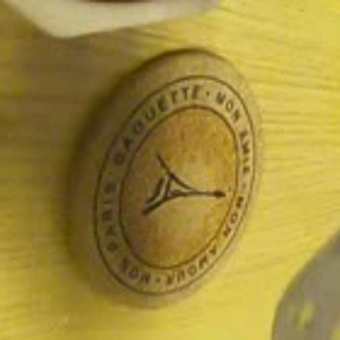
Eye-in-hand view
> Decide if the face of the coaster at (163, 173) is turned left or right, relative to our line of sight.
Right
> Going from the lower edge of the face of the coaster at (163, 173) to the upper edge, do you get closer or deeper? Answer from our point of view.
Closer
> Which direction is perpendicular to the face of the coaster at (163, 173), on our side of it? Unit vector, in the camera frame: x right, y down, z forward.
x=0.69, y=0.15, z=-0.71
